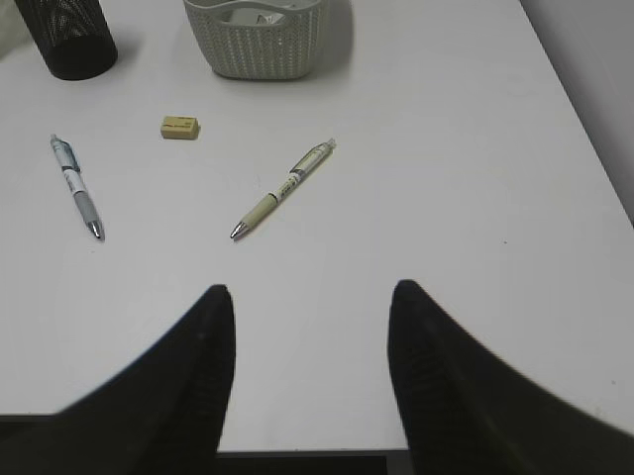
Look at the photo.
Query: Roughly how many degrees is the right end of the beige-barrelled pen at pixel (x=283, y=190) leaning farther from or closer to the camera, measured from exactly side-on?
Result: Farther by 30 deg.
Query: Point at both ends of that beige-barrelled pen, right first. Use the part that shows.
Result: (x=333, y=140) and (x=232, y=240)
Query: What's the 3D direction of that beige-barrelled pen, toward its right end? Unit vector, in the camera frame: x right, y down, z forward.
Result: x=0.59, y=-0.66, z=0.47
